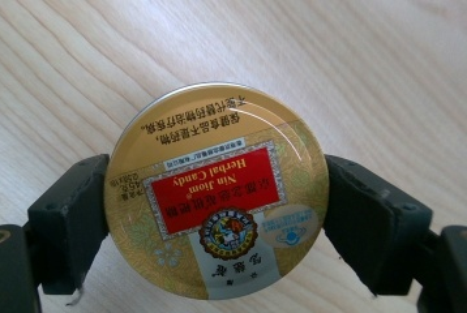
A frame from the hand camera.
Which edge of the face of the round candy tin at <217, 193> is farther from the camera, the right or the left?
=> The right edge.
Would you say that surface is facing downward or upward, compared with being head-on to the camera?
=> Downward.
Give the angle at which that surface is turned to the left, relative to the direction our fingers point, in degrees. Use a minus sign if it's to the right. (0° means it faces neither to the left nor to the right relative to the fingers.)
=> -3
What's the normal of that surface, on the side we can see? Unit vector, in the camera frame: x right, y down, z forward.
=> (0.20, 0.18, -0.96)
